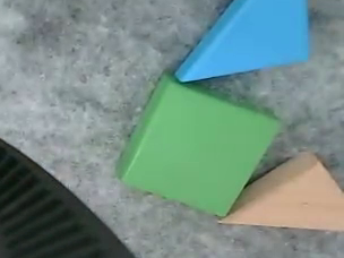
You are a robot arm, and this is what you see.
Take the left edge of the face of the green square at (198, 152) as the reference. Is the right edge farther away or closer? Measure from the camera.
farther away
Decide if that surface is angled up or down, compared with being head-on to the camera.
down
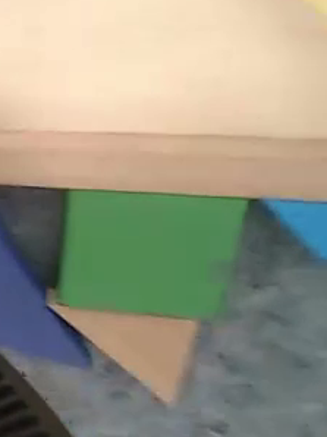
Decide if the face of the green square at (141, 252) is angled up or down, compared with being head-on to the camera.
down
